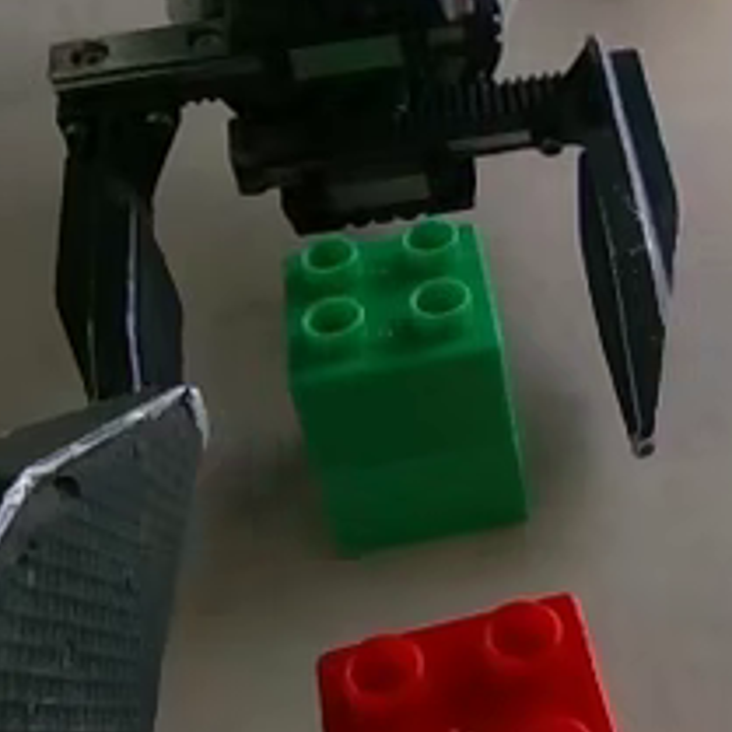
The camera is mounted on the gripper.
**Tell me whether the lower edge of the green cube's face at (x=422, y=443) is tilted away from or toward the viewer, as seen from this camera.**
away

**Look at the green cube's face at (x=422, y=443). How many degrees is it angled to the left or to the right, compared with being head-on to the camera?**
right by 5 deg

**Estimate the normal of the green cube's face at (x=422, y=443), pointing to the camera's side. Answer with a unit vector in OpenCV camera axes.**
[0.03, 0.59, -0.81]

